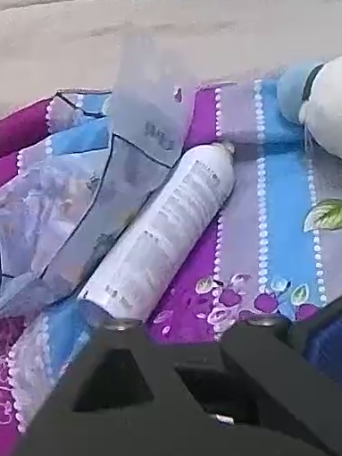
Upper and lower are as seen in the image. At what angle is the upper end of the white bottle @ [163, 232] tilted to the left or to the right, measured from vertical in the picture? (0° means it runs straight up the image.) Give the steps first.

Ends: upper [228, 145]; lower [105, 322]
Result: right by 35°

